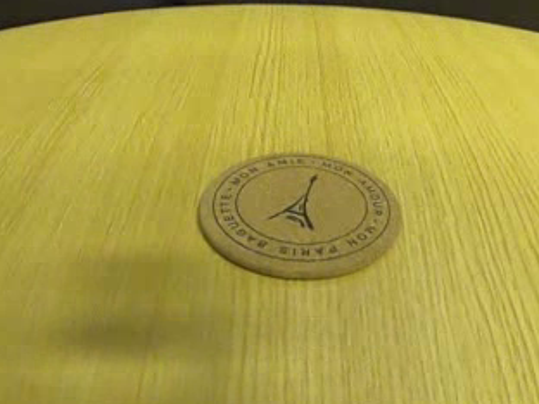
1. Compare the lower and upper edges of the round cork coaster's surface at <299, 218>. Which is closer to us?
lower
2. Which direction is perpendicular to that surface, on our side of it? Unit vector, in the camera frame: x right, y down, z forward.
x=0.04, y=-0.77, z=-0.64
